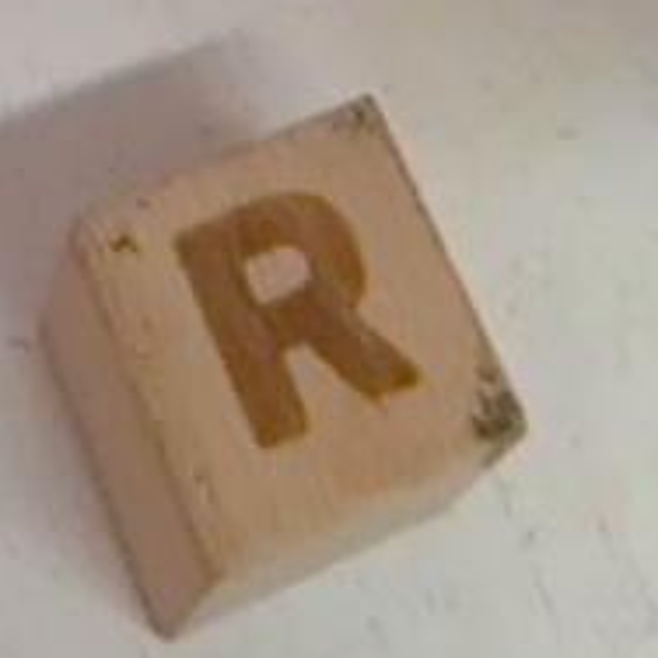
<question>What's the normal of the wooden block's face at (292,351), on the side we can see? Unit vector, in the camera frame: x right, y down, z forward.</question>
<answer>(0.14, -0.24, -0.96)</answer>
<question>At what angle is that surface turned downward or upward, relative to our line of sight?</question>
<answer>14 deg up.</answer>
